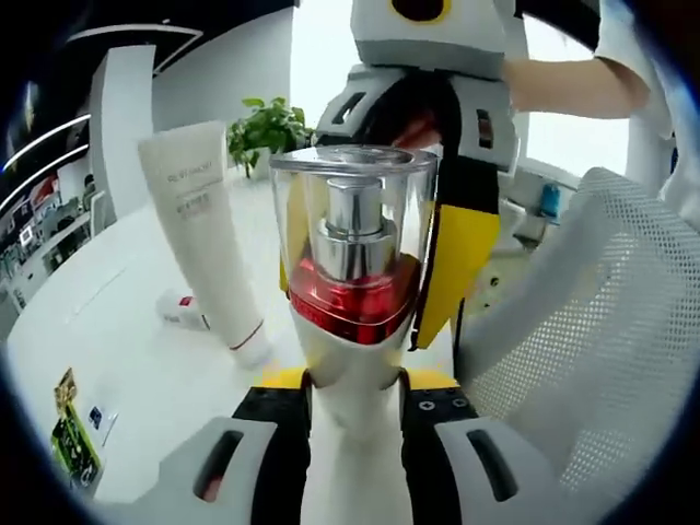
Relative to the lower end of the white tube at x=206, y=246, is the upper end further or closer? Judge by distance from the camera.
closer

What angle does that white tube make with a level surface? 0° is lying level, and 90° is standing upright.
87°

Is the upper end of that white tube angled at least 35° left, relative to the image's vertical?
no

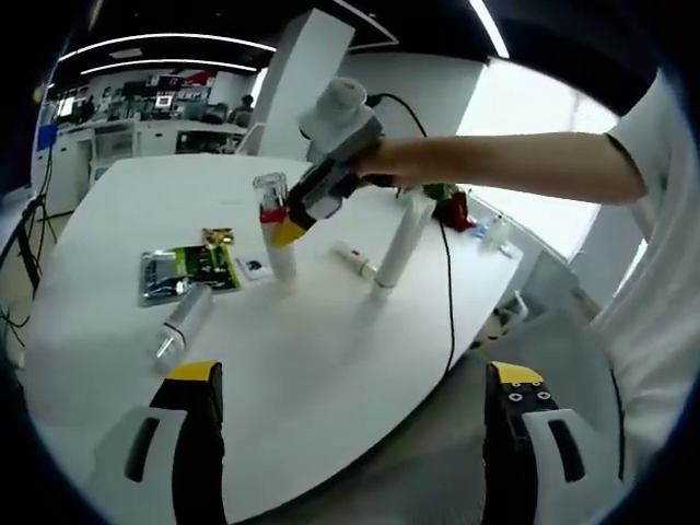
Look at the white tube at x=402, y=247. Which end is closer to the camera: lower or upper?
upper

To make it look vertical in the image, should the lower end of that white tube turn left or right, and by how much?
turn it right by 26°

